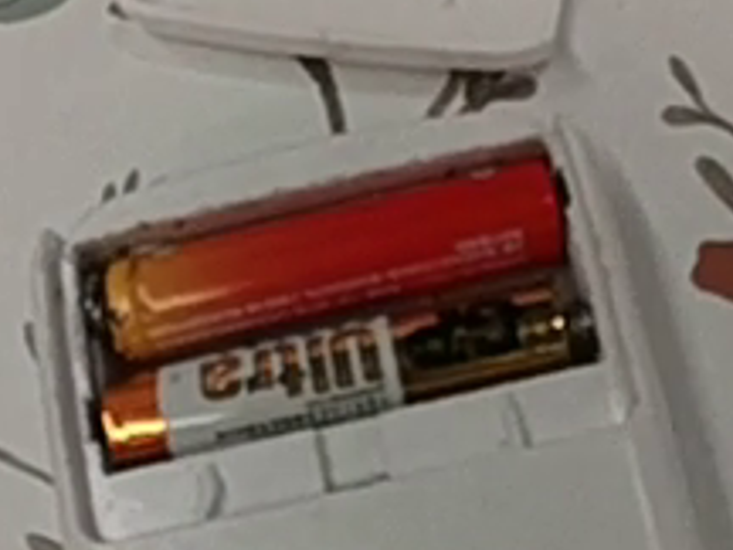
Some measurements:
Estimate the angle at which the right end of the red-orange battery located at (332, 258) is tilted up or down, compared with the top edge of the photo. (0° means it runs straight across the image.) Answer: Up by 14 degrees.
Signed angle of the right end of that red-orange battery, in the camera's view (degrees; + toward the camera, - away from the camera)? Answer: 5
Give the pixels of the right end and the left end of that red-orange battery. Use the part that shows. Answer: (561, 203) and (105, 317)
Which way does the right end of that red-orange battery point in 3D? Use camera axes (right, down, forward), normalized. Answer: (0.97, -0.24, -0.06)
